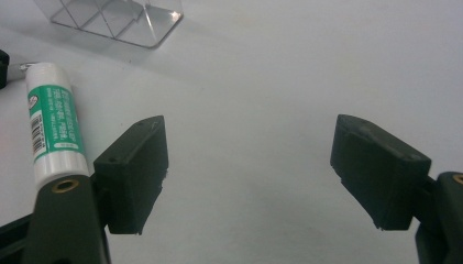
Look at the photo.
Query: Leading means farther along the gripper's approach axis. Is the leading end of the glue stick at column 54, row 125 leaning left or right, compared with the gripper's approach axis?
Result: left
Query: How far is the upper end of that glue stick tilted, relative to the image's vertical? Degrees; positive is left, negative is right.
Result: 6
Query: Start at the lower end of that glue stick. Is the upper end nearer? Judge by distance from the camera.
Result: no
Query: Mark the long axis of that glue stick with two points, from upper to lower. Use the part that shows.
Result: column 47, row 62 and column 60, row 184
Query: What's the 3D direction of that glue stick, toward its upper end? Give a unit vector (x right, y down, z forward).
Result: x=-0.44, y=-0.75, z=0.49
